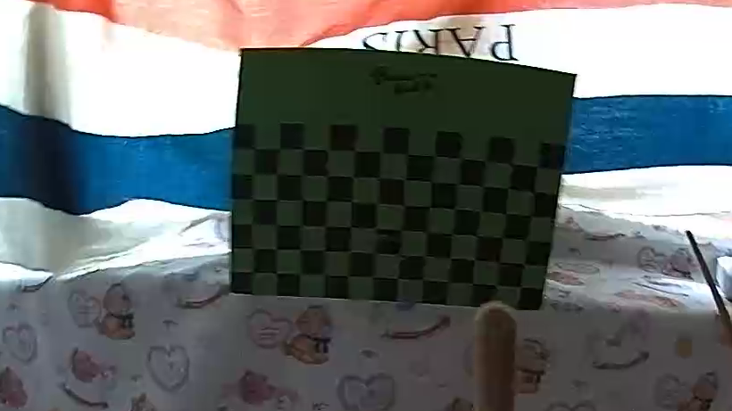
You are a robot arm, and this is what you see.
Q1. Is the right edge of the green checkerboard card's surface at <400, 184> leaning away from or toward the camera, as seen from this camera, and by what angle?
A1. 1 degree toward

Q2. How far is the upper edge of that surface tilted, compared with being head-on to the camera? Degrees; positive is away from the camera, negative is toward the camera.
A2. -8

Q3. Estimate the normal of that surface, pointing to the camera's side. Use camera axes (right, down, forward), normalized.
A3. x=-0.07, y=0.17, z=-0.98

